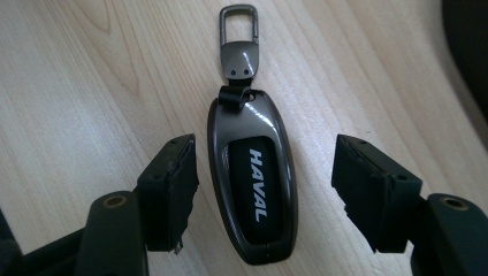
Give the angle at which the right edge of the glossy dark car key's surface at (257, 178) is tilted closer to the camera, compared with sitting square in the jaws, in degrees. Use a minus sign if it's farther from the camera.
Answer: 2
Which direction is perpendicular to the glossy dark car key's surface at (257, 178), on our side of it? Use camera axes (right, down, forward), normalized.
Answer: [-0.02, 0.04, -1.00]
